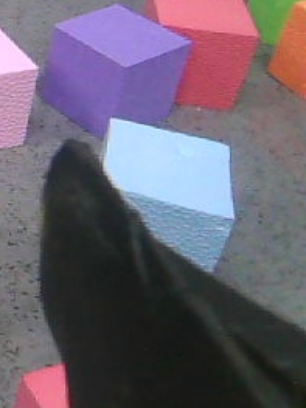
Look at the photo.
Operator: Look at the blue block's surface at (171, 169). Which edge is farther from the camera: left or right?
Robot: the right edge
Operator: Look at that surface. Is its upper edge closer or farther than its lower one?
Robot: farther
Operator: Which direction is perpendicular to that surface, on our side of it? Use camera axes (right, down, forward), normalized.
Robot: [0.27, -0.74, -0.62]
